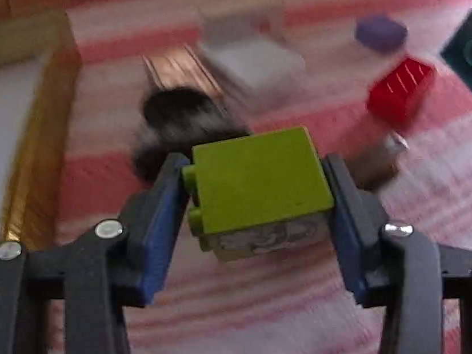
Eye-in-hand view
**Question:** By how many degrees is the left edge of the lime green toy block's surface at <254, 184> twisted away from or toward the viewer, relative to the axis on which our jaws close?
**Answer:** 3 degrees away from the viewer

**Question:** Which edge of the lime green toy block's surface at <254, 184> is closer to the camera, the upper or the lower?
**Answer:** the lower edge

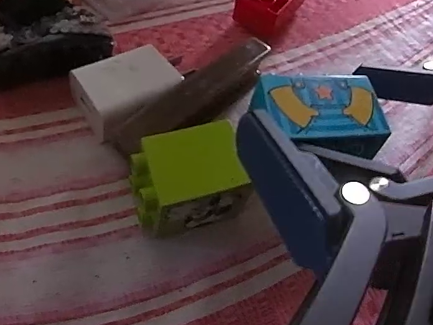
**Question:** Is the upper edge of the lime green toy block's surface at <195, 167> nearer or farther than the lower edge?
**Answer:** farther

